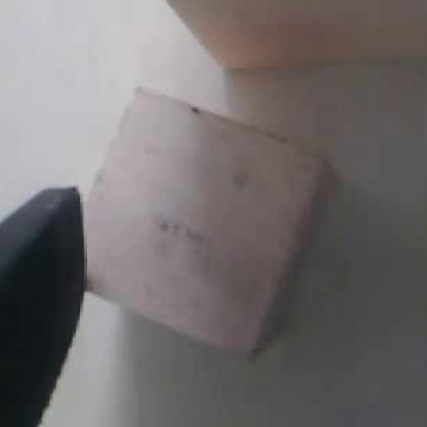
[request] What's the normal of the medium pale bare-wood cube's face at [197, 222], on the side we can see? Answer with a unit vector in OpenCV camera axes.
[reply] x=-0.21, y=-0.05, z=-0.98
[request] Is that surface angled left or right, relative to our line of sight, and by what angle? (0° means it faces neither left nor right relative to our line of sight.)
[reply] 13° left
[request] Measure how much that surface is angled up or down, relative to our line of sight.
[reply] 2° up
